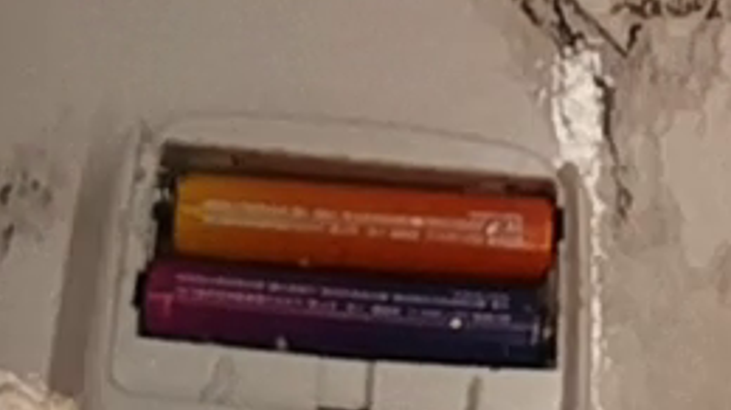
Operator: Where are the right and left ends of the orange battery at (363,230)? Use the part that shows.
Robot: (553,242) and (173,213)
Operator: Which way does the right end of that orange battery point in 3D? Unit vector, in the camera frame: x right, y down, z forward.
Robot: x=0.99, y=0.08, z=0.10
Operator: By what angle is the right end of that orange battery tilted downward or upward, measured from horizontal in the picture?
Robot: 4 degrees downward
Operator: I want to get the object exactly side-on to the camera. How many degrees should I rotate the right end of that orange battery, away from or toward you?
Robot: turn it 6 degrees toward me
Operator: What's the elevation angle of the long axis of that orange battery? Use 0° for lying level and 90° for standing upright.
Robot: 1 degree
